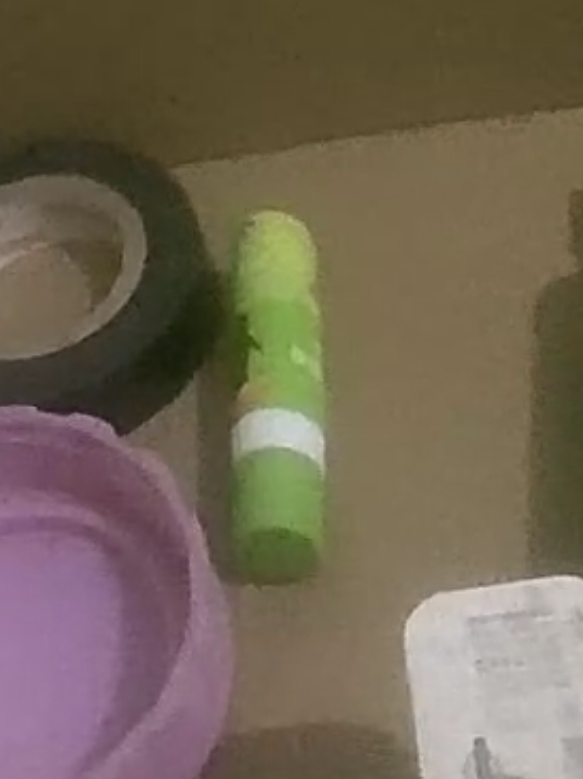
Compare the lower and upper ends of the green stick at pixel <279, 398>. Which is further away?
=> The upper end
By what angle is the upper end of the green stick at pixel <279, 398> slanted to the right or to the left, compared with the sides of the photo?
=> 0°
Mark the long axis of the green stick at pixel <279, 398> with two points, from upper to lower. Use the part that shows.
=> <273, 211> and <275, 585>
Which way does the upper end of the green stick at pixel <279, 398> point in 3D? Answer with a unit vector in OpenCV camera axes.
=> [0.03, -0.79, 0.62]
